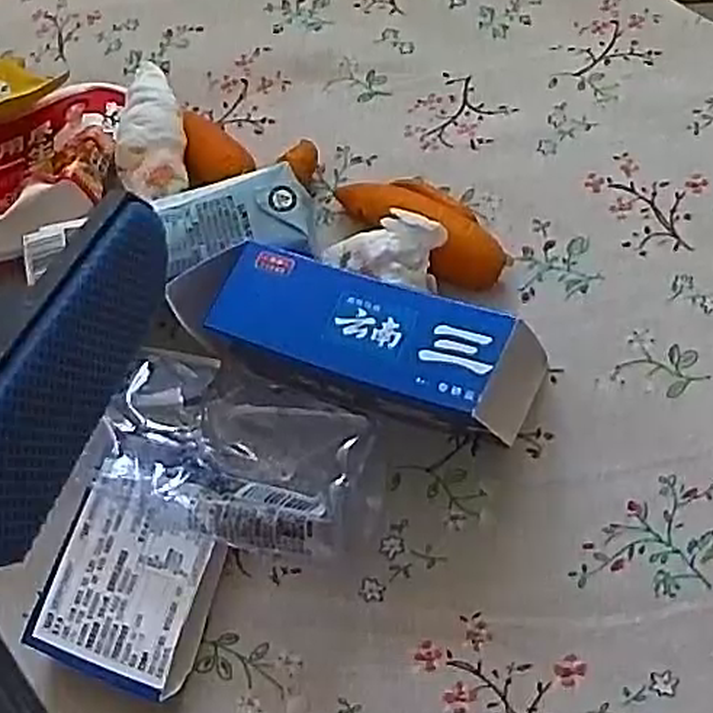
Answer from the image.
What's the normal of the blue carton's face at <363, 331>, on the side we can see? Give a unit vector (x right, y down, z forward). x=-0.22, y=-0.42, z=-0.88
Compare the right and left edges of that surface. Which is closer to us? Right
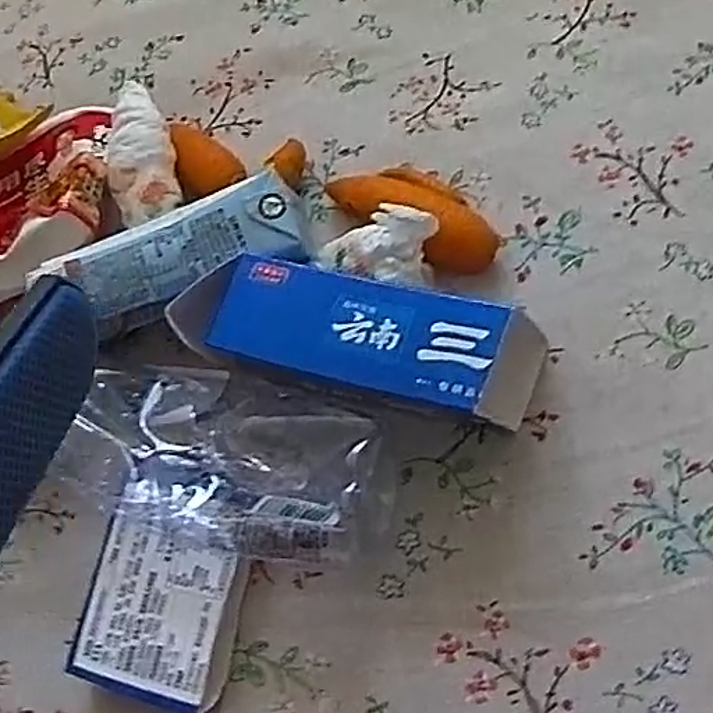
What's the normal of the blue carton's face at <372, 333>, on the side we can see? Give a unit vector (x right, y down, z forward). x=-0.27, y=-0.35, z=-0.90
